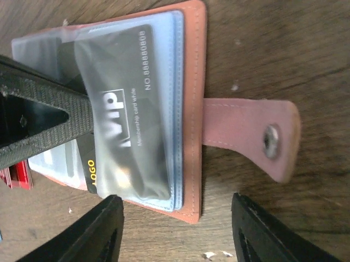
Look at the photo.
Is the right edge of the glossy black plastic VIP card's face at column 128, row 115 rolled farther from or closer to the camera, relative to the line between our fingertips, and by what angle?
24° closer.
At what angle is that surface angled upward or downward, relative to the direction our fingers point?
15° up.
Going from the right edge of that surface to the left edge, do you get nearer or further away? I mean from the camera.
Further away.
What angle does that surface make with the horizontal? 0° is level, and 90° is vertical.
6°.
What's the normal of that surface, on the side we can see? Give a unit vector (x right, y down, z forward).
x=-0.41, y=0.16, z=-0.90
